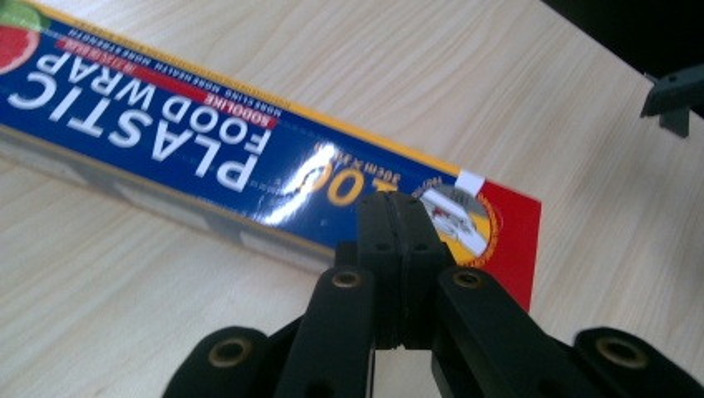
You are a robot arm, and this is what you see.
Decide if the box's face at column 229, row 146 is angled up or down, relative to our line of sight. Up
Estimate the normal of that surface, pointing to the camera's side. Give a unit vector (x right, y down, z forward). (0.16, -0.33, -0.93)
